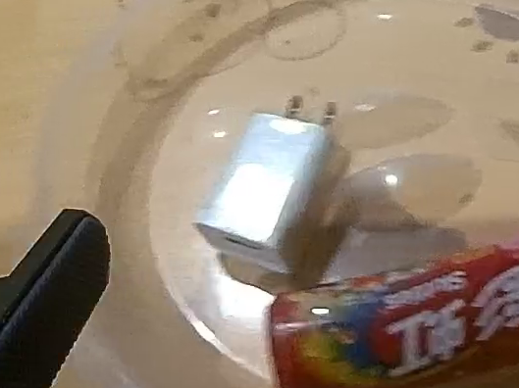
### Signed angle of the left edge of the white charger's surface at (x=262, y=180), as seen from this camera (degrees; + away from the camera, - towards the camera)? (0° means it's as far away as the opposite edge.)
17

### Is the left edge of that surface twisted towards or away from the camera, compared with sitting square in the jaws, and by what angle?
8° away from the camera.

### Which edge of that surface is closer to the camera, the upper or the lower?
The lower edge.

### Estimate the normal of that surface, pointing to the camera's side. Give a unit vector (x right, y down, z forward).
[-0.26, -0.51, -0.82]

